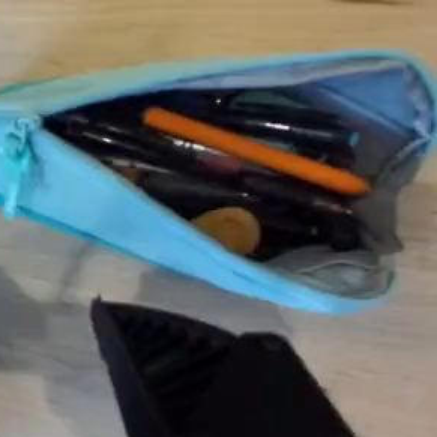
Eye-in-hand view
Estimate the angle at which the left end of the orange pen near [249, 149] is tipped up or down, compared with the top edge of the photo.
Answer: Up by 19°.
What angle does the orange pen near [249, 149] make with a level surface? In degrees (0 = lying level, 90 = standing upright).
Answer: 5°.
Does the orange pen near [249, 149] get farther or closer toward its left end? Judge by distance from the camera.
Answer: Closer.
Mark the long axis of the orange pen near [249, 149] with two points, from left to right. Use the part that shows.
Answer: [144, 113] and [368, 191]
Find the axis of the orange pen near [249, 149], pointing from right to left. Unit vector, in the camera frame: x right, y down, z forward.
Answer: [-0.91, -0.39, -0.16]
